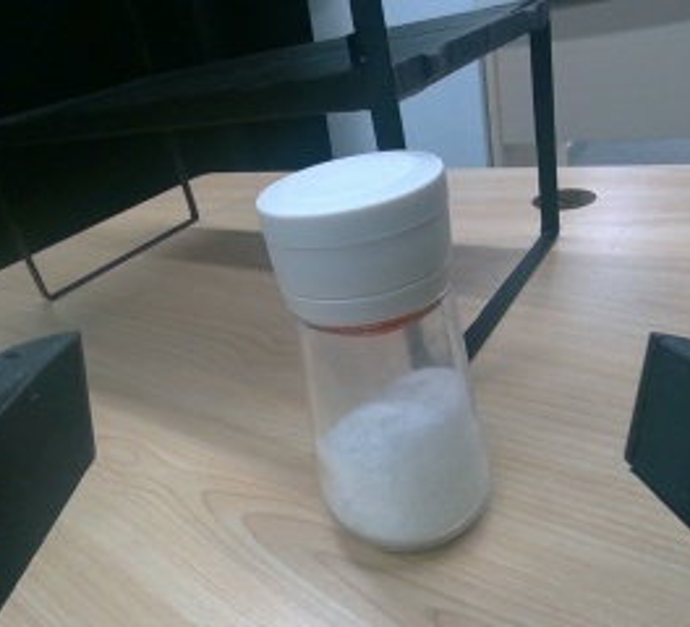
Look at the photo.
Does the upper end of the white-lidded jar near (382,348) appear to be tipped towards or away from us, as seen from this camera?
Towards

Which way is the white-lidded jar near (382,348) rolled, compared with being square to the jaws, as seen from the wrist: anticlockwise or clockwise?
Anticlockwise

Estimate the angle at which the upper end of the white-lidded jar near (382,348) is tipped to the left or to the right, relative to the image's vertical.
9 degrees left

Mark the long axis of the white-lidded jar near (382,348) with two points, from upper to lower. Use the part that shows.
(352,157) and (413,550)

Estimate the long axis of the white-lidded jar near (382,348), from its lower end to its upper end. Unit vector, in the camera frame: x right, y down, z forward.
(-0.16, -0.86, -0.48)

